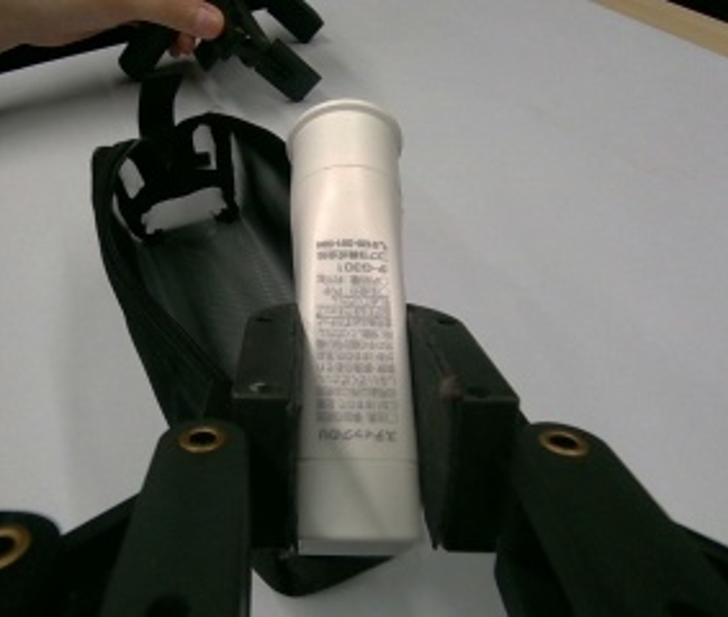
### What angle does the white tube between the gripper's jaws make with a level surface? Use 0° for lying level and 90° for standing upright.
15°.

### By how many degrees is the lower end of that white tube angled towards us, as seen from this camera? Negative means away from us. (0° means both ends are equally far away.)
29

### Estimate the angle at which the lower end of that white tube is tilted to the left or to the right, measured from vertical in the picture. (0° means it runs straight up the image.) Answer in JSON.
{"direction": "right", "degrees": 3}

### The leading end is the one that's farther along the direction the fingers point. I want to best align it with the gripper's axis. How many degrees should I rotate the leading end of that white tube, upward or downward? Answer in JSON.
{"turn": "down", "degrees": 45}

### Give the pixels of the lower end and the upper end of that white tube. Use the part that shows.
<366, 554> and <340, 100>

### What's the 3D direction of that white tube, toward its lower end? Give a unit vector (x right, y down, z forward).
(0.06, 0.89, -0.44)

